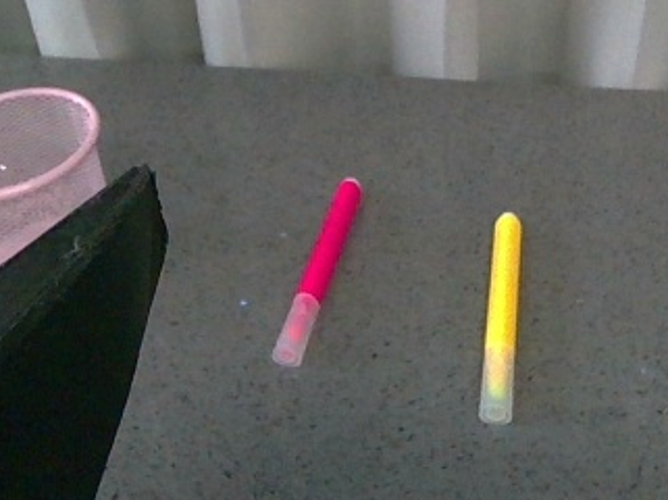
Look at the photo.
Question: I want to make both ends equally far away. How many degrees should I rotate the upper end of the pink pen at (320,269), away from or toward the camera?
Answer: Turn it toward the camera by 36°.

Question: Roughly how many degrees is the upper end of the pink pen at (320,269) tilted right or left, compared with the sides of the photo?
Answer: Right by 21°.

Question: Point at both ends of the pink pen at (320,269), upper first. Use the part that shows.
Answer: (355,179) and (283,365)

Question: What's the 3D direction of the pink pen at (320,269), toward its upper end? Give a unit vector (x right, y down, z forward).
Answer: x=0.28, y=-0.74, z=0.60

